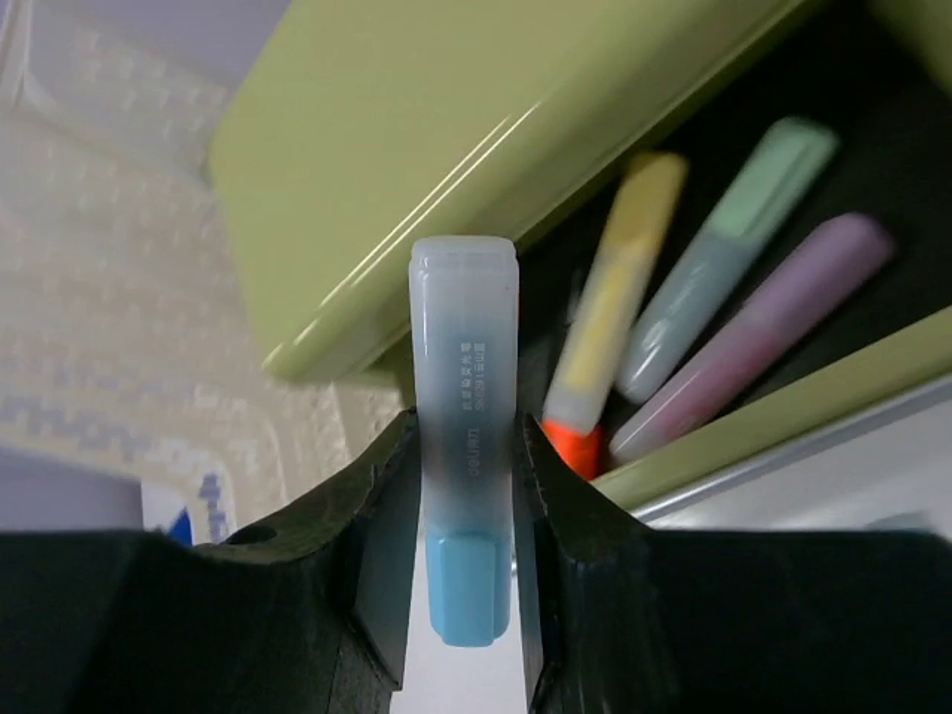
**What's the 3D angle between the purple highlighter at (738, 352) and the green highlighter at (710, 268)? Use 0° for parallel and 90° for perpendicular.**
10°

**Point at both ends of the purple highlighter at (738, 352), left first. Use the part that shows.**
(618, 462) and (878, 224)

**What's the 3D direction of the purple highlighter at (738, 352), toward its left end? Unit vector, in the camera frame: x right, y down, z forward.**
x=-0.61, y=0.70, z=0.37

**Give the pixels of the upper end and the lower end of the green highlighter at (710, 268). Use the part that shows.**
(816, 122) and (620, 393)

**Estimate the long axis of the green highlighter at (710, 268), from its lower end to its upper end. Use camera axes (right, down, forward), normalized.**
x=0.46, y=-0.79, z=-0.40

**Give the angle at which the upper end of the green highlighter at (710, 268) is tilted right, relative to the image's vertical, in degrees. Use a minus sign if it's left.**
36

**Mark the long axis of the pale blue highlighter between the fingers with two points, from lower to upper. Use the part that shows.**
(468, 646) and (465, 236)

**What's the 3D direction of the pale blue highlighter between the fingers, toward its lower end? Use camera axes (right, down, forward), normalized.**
x=0.00, y=0.93, z=0.37

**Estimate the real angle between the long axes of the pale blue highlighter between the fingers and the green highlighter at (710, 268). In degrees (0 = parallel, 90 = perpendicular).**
28°

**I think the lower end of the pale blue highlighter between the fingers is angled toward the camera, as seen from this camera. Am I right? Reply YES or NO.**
NO

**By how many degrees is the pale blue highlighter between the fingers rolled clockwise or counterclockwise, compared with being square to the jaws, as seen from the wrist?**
Clockwise by 1°

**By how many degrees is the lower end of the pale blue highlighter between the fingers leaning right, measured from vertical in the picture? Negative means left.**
0

